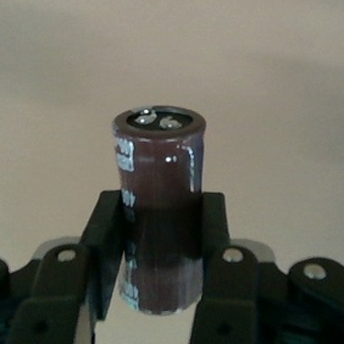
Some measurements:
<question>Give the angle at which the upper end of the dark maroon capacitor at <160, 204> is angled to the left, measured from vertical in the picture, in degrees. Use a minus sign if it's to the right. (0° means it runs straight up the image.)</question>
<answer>1</answer>
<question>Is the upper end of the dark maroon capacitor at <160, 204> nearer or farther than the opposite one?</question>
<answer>nearer</answer>
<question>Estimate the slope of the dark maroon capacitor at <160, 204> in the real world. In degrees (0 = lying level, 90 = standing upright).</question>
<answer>7 degrees</answer>
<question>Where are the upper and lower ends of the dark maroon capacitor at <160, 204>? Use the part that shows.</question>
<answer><158, 106> and <163, 314></answer>
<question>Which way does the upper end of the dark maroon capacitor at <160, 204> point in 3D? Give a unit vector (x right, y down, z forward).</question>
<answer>[-0.02, -0.91, -0.42]</answer>
